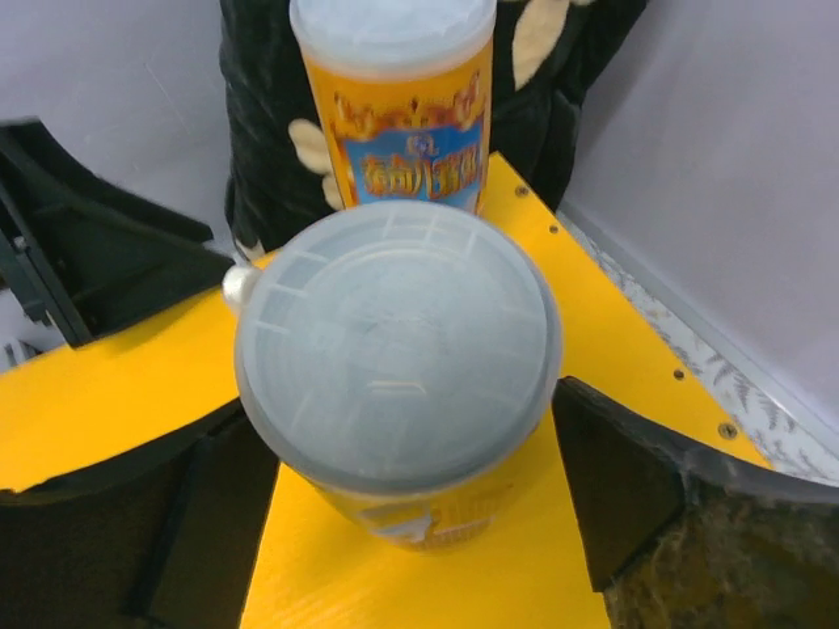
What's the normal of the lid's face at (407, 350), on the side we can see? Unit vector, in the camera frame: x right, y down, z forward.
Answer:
[-0.04, -0.36, -0.93]
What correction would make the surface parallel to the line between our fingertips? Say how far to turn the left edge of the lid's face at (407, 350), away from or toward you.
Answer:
turn it toward me by 1 deg
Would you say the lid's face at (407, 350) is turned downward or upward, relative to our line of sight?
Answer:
upward
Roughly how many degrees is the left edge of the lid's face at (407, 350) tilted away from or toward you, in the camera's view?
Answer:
away from me by 4 deg
